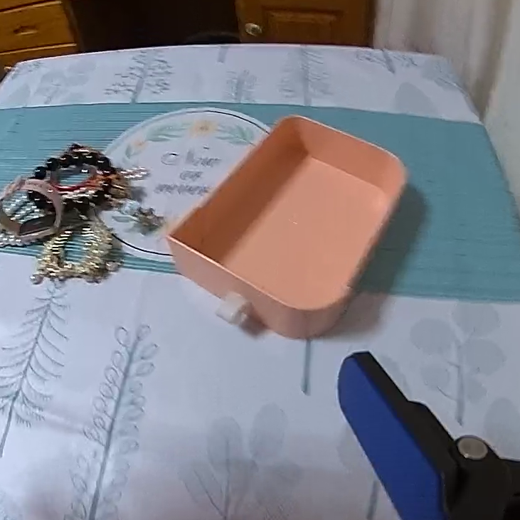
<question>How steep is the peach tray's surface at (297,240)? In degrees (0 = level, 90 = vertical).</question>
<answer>1 degree</answer>
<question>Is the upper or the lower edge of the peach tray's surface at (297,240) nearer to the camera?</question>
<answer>lower</answer>
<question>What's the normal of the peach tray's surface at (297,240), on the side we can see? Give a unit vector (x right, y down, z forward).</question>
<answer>x=0.00, y=-0.54, z=-0.84</answer>
